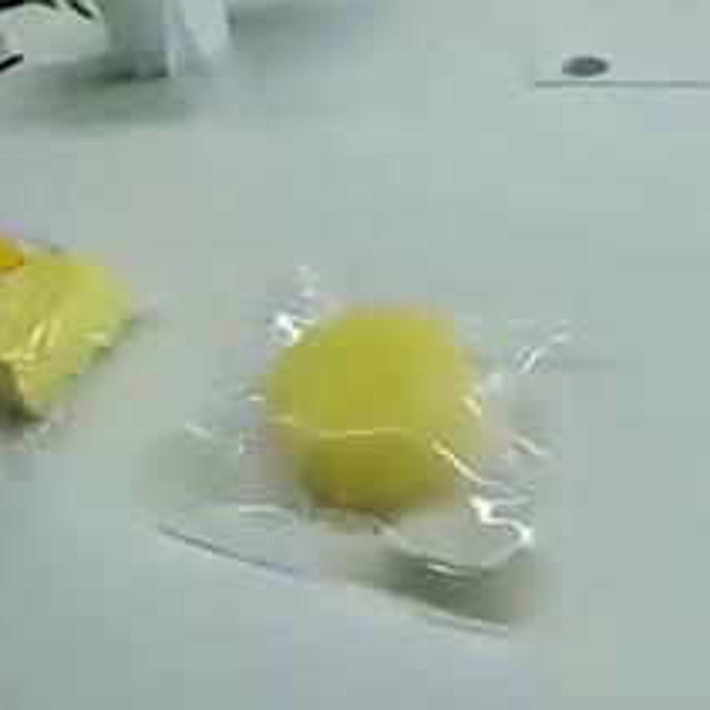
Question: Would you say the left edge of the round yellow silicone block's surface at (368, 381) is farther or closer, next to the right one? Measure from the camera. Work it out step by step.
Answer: Normal (right, down, forward): (-0.27, -0.64, -0.72)
Result: Farther

